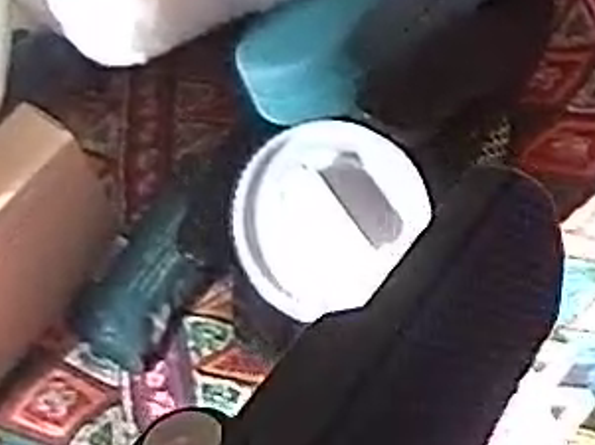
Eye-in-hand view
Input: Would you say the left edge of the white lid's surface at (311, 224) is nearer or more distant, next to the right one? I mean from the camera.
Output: More distant
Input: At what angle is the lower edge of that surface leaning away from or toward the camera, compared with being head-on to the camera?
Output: 3° toward
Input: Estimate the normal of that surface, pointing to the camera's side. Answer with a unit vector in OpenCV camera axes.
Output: [-0.15, -0.05, -0.99]
